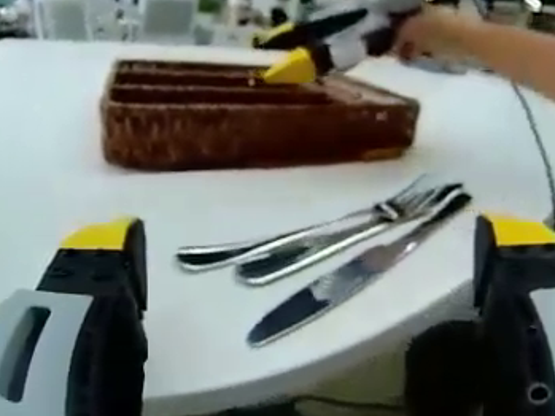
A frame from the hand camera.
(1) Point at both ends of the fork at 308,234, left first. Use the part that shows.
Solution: 177,261 and 435,190
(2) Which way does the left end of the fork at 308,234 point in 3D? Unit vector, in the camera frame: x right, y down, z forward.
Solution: (-0.87, 0.18, -0.45)
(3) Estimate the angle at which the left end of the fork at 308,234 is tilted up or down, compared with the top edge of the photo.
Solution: 15° down.
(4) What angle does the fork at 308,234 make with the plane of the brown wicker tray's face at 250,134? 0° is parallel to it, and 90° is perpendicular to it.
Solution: 4°.
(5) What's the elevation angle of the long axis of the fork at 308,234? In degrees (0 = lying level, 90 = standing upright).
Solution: 0°.
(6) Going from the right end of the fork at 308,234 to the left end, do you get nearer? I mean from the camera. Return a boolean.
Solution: True
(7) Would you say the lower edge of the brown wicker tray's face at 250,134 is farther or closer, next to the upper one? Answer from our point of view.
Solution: Farther.
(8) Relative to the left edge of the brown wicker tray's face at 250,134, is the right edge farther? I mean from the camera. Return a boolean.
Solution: True
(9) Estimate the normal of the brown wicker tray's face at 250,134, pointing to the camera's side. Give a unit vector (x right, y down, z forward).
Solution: (0.41, 0.45, -0.79)
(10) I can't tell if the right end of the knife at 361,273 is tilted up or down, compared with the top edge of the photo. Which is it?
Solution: Up.
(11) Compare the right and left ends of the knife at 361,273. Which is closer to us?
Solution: The left end.
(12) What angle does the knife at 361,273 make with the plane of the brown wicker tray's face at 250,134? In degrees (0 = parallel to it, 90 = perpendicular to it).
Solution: 13°.
